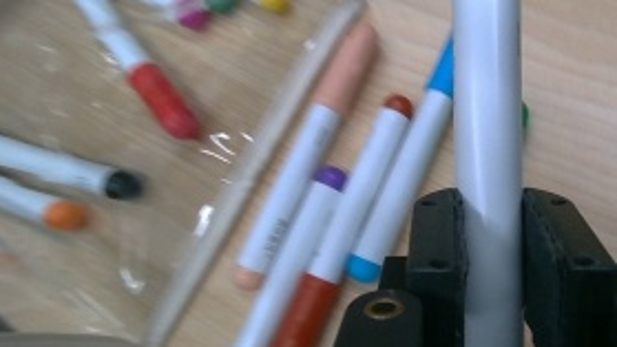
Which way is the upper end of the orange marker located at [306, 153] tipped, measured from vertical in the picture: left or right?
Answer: right
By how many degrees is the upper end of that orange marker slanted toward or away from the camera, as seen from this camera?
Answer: 10 degrees away
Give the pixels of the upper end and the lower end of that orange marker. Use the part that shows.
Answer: [370, 24] and [241, 286]
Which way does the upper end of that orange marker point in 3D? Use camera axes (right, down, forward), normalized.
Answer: [0.42, -0.90, 0.12]
